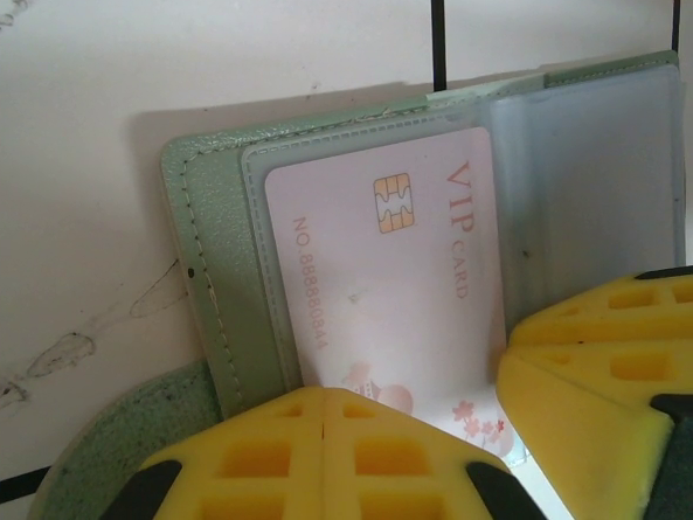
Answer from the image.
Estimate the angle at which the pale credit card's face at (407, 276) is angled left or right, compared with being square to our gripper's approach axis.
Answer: 26° right
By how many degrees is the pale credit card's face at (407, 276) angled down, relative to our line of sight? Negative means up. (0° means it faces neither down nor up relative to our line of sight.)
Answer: 12
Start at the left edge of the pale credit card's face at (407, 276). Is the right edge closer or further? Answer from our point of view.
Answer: further
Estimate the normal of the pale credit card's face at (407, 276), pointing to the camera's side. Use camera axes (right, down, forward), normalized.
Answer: [0.46, 0.14, -0.88]
